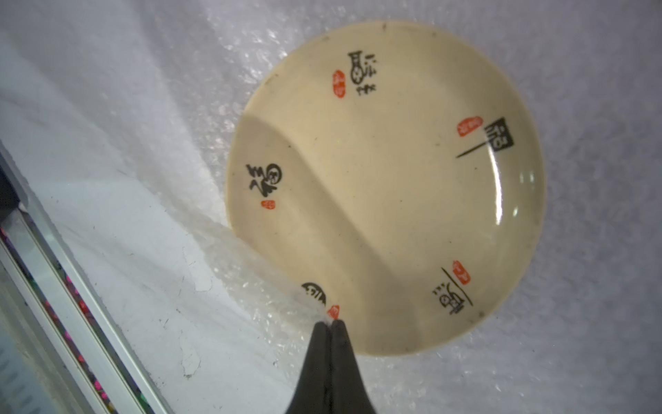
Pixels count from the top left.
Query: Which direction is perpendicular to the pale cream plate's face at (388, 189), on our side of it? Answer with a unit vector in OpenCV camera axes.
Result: [-0.14, 0.15, -0.98]
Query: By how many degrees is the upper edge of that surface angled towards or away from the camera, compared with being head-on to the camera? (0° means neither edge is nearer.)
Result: 5 degrees towards
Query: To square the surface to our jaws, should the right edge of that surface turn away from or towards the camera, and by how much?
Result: Turn it 9 degrees away from the camera
